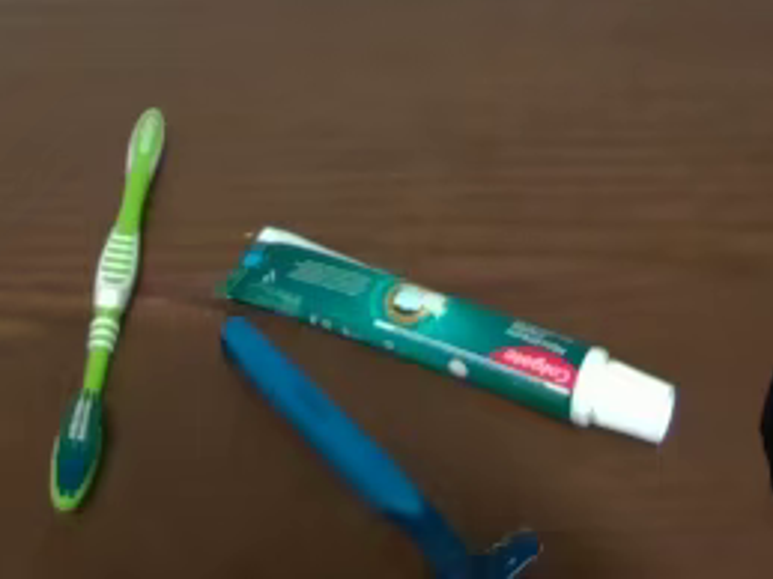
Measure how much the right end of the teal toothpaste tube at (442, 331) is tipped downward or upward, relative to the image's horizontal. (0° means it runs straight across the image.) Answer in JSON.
{"direction": "down", "degrees": 21}
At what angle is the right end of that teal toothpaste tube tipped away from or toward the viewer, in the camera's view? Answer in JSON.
{"direction": "toward", "degrees": 21}
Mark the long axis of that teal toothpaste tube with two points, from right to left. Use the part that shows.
(671, 417) and (235, 253)
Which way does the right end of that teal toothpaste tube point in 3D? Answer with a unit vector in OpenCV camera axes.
x=0.87, y=0.30, z=-0.40
